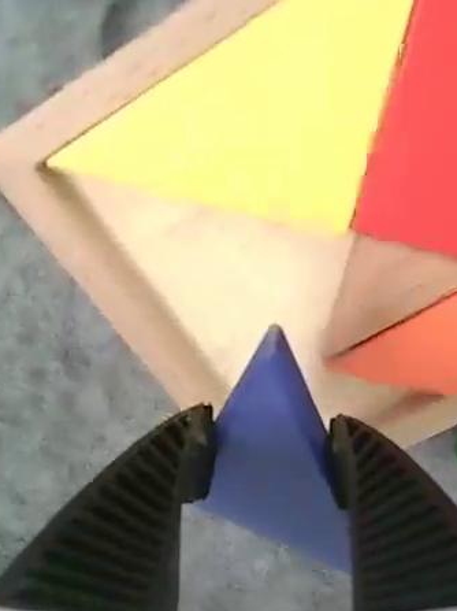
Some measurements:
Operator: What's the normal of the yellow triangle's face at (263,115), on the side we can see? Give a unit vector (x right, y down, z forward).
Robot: x=-0.04, y=0.39, z=-0.92
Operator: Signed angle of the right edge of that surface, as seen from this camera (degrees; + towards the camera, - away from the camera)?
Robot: 0
